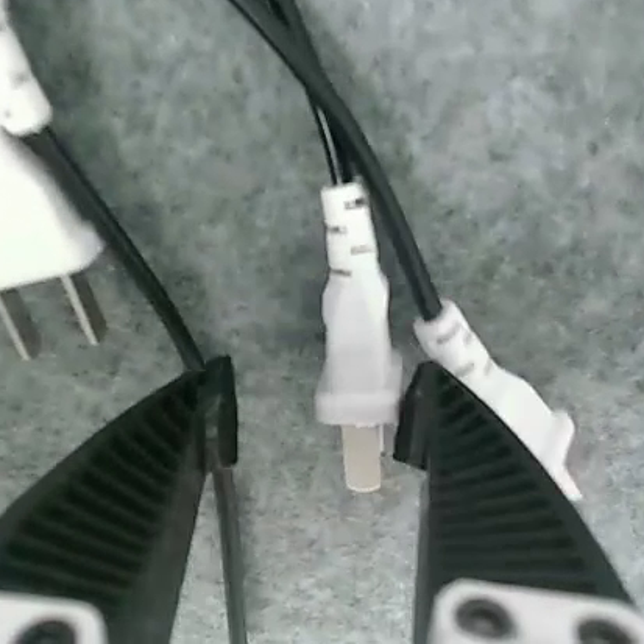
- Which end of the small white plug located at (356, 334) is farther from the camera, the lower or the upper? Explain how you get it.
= Ends: upper (349, 183); lower (363, 492)
Axis, lower to upper (right, down, forward): [-0.05, -0.97, -0.25]
Result: lower
